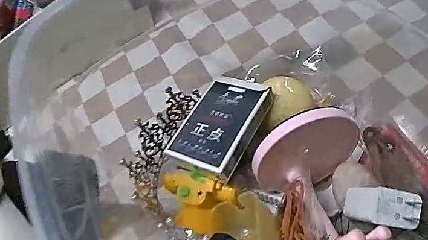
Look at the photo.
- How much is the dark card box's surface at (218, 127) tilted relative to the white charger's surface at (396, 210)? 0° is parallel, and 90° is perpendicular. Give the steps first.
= Normal (right, down, forward): x=-0.29, y=-0.61, z=-0.74
Other normal: x=0.02, y=-0.17, z=-0.99
Result: 34 degrees
